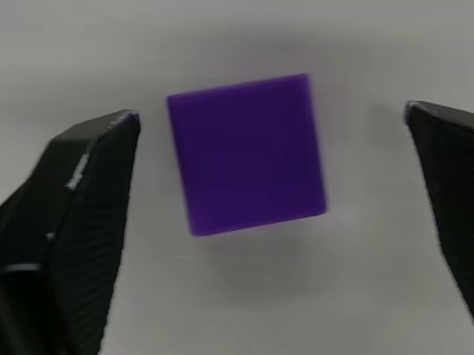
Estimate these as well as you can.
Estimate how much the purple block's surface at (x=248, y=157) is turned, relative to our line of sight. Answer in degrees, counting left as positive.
-5
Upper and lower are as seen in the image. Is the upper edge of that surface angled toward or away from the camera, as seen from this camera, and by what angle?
toward the camera by 6 degrees
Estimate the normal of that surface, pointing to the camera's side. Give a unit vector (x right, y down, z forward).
[0.07, 0.15, -0.99]
